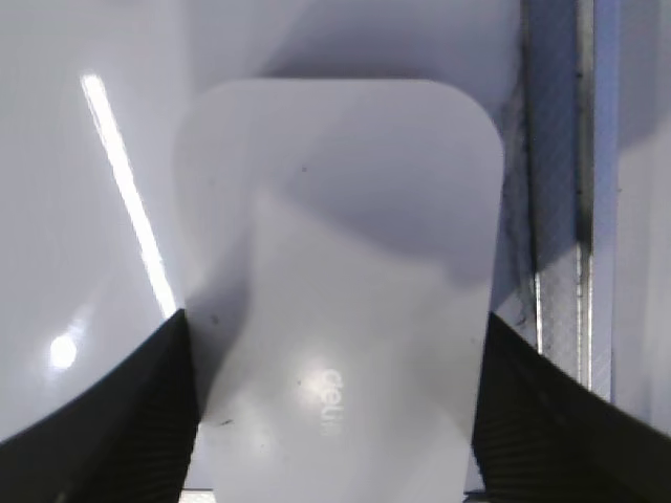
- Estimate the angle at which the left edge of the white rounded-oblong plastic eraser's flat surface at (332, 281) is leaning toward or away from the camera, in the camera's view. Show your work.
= Normal (right, down, forward): [-0.04, 0.35, -0.93]
Result: Away by 3 degrees.
